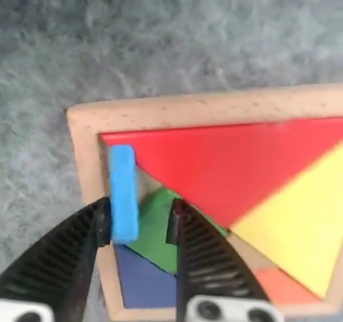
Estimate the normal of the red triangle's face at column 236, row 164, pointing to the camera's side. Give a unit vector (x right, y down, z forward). x=0.10, y=0.46, z=-0.88
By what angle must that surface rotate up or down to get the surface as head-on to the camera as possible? Turn it 29° up.
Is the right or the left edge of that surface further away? Right.
